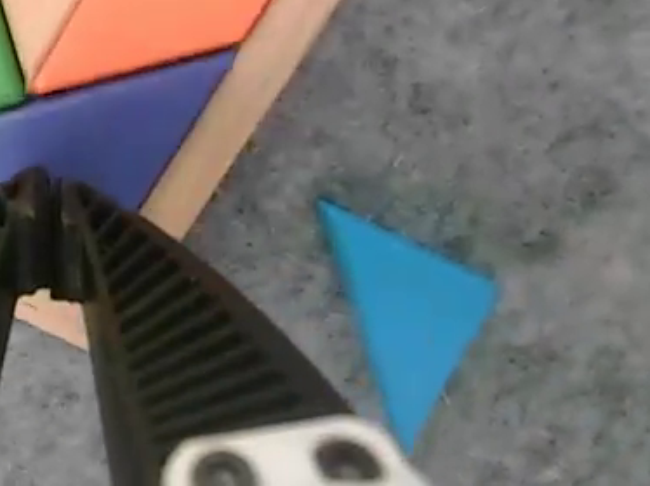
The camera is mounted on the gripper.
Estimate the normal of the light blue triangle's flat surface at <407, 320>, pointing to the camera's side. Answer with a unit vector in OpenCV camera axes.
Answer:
x=0.29, y=0.34, z=-0.90
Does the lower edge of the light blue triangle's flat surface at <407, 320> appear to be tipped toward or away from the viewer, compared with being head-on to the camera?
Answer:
away from the viewer
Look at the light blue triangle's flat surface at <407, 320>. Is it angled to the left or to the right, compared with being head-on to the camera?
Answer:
to the right
